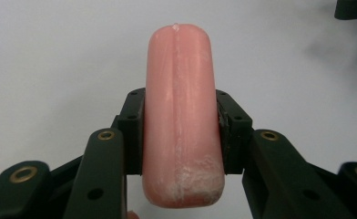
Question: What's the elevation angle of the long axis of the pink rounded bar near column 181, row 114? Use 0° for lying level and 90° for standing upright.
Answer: 2°.

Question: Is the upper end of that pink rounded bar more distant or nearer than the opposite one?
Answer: More distant.

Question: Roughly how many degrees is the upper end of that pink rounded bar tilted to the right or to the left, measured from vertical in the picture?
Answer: 0°.

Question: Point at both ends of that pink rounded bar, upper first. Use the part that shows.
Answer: column 182, row 24 and column 180, row 207

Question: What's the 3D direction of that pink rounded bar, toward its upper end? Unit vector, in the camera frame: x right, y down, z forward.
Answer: x=0.01, y=-0.93, z=0.36

